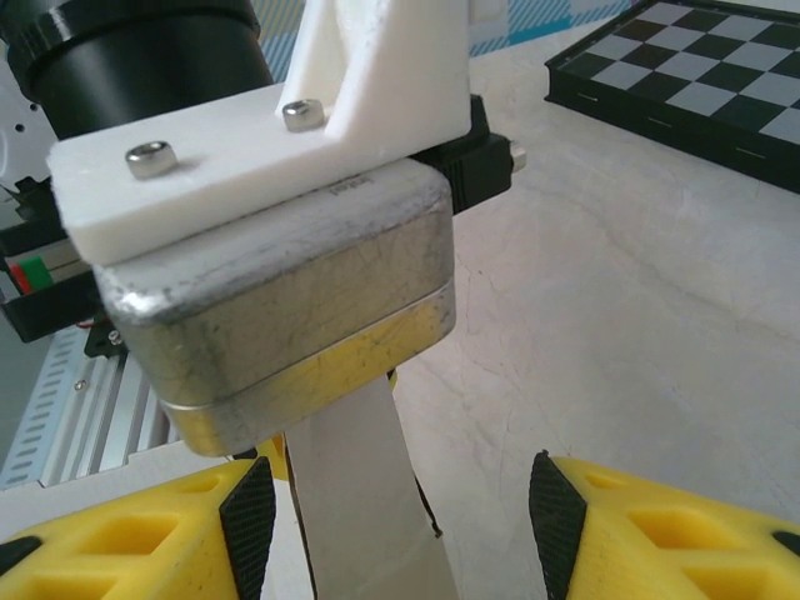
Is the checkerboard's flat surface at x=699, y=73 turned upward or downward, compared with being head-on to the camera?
Upward
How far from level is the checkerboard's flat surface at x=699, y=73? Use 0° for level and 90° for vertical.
1°
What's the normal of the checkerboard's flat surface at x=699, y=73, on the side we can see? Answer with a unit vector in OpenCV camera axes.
(-0.22, -0.61, -0.76)
